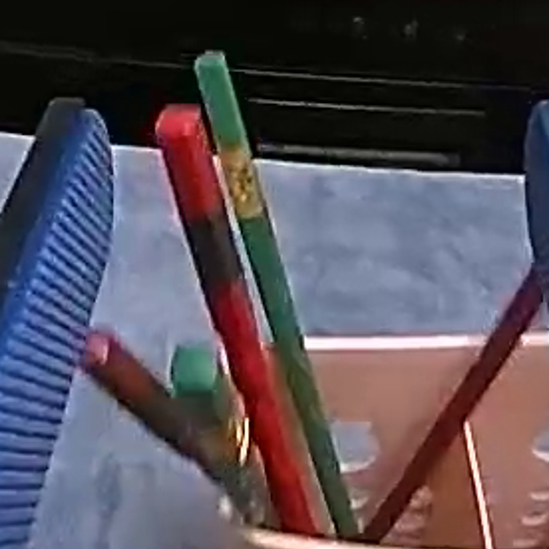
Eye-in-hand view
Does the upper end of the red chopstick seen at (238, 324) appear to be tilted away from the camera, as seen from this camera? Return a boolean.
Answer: False
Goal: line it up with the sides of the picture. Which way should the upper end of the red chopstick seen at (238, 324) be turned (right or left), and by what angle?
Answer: Turn it right by 18 degrees
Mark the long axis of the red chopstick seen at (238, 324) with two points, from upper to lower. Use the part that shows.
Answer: (170, 104) and (310, 540)
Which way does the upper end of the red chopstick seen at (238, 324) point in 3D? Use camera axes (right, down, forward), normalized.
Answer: (-0.20, -0.73, -0.65)
